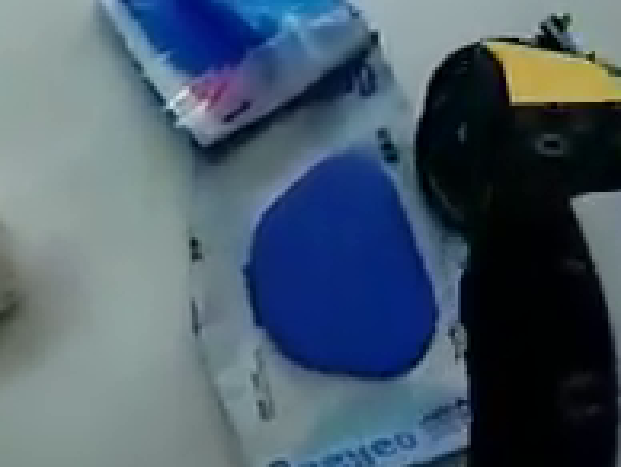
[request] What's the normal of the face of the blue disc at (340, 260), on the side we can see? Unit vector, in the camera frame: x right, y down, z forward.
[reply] [0.07, -0.30, -0.95]
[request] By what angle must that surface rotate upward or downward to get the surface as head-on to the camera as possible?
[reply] turn it 15 deg down
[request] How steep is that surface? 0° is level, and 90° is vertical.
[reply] 2 deg
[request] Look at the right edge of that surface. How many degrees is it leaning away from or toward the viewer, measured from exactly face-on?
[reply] 7 deg away
